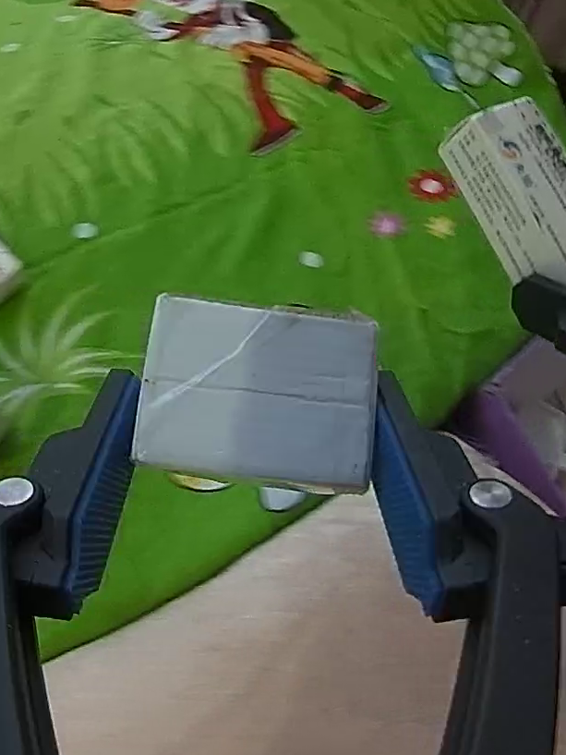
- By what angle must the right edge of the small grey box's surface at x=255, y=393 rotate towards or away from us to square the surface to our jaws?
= Turn it towards us by 7 degrees.
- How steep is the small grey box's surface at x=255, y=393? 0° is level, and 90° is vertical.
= 8 degrees.
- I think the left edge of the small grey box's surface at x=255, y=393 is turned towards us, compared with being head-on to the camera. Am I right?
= Yes.
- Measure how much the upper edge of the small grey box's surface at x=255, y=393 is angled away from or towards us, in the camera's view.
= Away by 11 degrees.
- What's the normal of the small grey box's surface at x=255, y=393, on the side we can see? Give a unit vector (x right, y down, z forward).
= [0.19, -0.22, -0.96]
